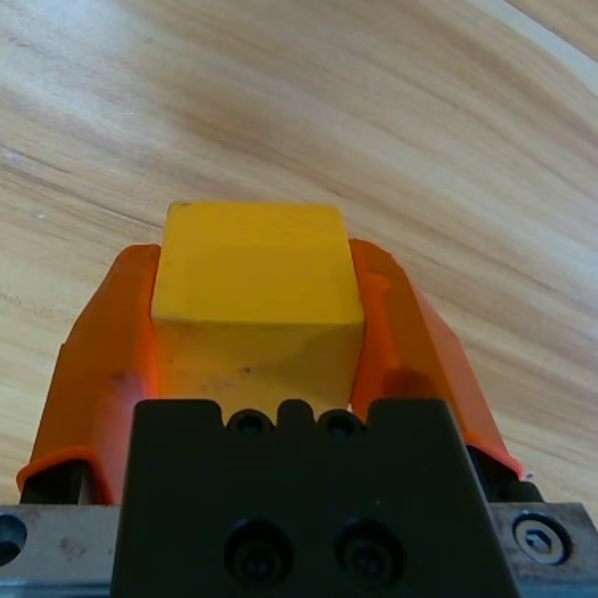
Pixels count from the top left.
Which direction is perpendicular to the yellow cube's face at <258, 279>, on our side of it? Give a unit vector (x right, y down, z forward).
[0.05, -0.66, -0.75]
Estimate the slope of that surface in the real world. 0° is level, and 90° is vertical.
79°.
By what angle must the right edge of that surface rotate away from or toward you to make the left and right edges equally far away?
Turn it toward me by 1°.
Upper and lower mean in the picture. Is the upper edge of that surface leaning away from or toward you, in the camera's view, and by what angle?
Away from me by 43°.
